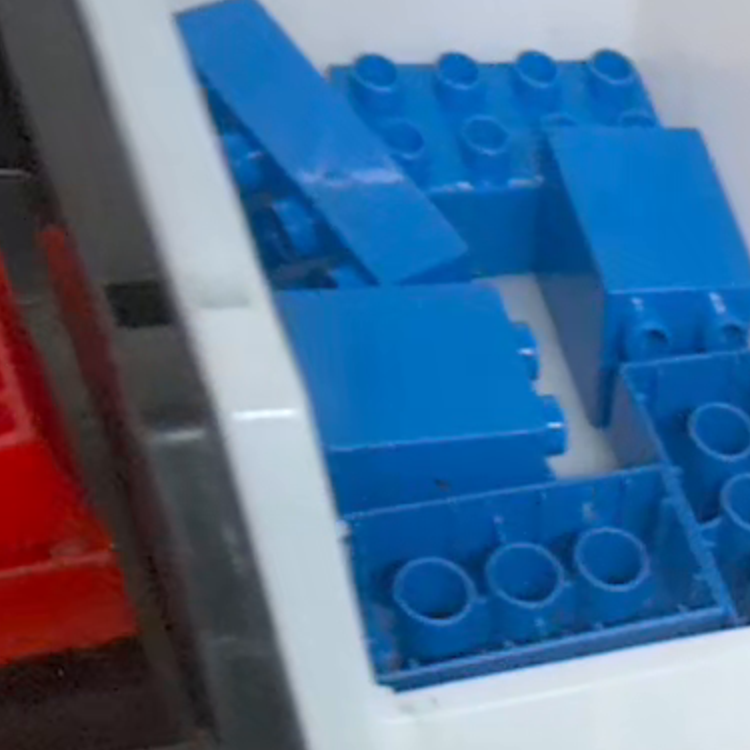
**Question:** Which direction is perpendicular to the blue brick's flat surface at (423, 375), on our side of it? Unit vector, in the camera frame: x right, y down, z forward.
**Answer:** x=0.02, y=-0.68, z=-0.73

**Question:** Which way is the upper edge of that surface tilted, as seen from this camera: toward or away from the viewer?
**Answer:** Away.

